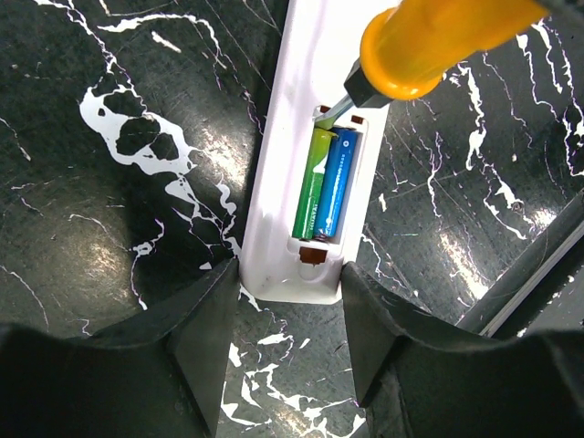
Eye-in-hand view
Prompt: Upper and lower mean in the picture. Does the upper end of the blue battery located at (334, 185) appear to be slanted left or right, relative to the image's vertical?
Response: right

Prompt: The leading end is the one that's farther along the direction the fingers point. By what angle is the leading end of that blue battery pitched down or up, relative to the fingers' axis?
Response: 48° up

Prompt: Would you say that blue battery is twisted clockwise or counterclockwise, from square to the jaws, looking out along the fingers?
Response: clockwise

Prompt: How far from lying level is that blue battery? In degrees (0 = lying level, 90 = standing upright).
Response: 2°

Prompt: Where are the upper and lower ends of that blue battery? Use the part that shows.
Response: (348, 129) and (321, 239)

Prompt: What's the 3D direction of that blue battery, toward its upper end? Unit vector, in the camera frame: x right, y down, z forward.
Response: (0.22, -0.97, -0.13)

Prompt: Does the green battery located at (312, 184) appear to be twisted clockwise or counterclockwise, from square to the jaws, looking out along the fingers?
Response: clockwise

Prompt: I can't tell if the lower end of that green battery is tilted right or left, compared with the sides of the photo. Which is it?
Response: left

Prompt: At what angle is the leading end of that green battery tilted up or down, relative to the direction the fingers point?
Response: 51° up

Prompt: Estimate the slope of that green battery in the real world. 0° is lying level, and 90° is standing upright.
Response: 3°

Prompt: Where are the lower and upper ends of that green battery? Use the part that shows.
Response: (300, 239) and (323, 129)

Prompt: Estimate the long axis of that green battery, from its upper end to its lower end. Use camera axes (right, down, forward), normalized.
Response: (-0.20, 0.97, 0.17)

